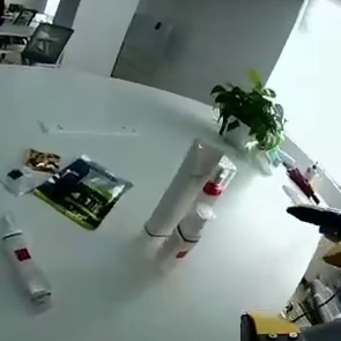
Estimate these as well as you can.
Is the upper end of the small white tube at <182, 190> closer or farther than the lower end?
Closer.
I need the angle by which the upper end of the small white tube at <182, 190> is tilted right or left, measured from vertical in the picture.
32 degrees right.
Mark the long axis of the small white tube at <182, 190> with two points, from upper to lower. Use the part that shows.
<210, 143> and <152, 237>
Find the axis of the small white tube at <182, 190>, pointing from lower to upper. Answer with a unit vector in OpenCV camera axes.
x=0.44, y=-0.79, z=-0.42
